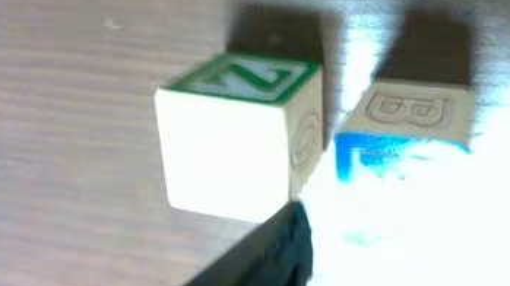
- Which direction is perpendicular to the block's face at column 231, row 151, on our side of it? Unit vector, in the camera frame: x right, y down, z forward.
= x=-0.40, y=0.43, z=-0.80
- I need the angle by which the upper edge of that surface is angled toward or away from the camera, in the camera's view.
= toward by 30 deg
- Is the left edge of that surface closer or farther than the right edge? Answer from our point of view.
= farther
